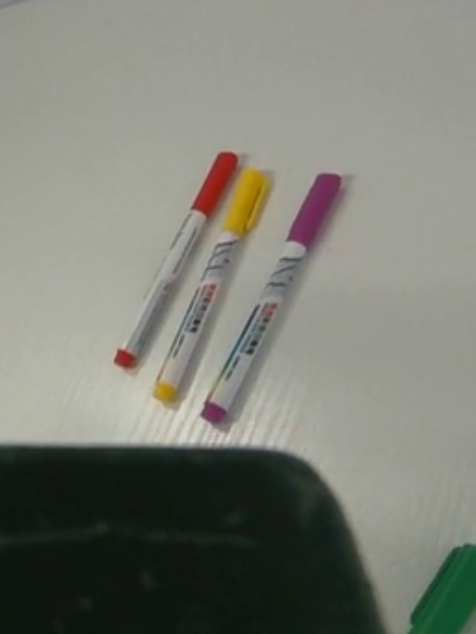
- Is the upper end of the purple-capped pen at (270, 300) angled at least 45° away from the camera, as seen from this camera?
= no
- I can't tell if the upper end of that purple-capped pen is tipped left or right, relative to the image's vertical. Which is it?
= right
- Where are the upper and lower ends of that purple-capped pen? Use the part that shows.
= (334, 173) and (209, 421)
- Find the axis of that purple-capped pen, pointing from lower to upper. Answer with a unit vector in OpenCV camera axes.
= x=0.41, y=-0.85, z=0.33
